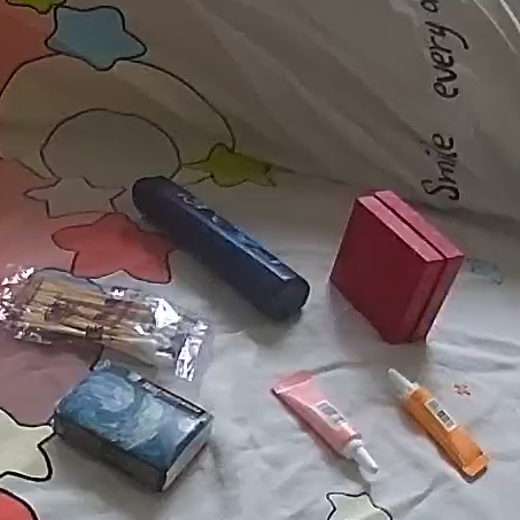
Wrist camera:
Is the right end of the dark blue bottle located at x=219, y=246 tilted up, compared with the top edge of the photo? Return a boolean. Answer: False
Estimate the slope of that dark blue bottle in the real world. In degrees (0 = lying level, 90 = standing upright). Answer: 0°.
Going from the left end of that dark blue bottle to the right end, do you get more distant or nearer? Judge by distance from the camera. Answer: Nearer.
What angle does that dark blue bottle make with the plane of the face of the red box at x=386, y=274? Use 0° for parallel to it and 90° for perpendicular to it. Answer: 8°.
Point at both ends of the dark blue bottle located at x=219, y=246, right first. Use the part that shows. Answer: x=302, y=313 and x=134, y=183
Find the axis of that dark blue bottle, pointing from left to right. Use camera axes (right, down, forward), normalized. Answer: (0.68, 0.54, -0.50)
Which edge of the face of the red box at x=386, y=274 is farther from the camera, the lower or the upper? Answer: Lower.
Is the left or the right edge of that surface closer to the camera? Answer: Right.
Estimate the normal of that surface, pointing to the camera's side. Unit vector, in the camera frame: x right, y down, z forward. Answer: (-0.79, 0.18, -0.58)
